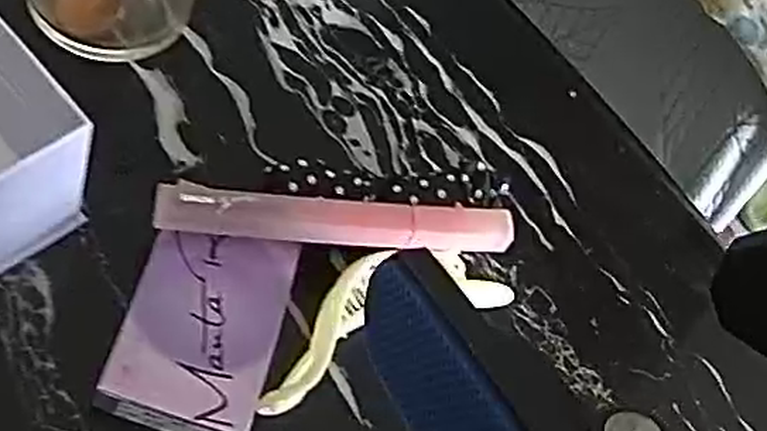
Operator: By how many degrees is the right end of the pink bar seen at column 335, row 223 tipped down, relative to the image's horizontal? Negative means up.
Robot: 4
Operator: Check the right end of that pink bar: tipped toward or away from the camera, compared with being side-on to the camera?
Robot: Away from the camera.
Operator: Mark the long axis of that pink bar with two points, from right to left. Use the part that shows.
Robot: column 515, row 232 and column 155, row 207
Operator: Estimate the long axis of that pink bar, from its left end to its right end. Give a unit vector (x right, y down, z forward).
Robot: (0.96, 0.08, 0.27)
